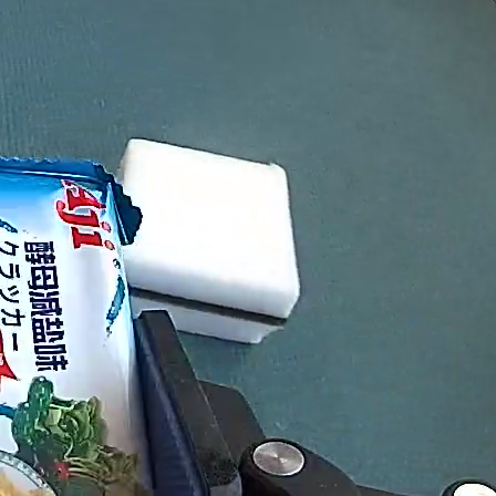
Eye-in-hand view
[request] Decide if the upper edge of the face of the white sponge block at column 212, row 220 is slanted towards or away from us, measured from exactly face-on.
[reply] Away.
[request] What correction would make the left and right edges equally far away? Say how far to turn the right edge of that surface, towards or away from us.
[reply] Turn it towards us by 24 degrees.
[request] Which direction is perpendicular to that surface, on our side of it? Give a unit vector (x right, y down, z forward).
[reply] [0.38, -0.51, -0.77]
